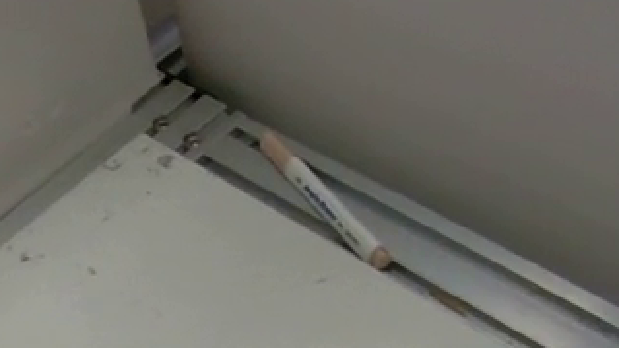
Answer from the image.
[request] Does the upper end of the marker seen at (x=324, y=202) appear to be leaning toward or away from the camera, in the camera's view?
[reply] away
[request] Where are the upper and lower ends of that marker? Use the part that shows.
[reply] (x=262, y=136) and (x=386, y=268)
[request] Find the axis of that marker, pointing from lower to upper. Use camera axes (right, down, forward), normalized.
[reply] [-0.55, -0.55, 0.63]
